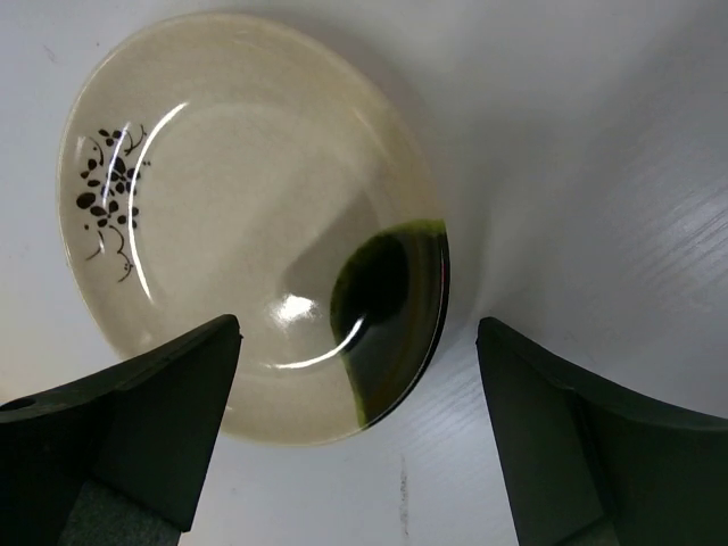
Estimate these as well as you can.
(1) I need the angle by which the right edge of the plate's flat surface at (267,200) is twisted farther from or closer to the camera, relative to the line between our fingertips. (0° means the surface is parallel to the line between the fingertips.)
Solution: Closer by 17 deg.
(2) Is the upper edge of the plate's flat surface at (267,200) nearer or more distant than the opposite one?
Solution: Nearer.
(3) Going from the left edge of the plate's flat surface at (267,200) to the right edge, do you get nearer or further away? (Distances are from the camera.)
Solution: Nearer.
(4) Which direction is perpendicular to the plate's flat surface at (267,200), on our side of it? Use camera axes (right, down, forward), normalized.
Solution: [-0.32, 0.31, -0.89]
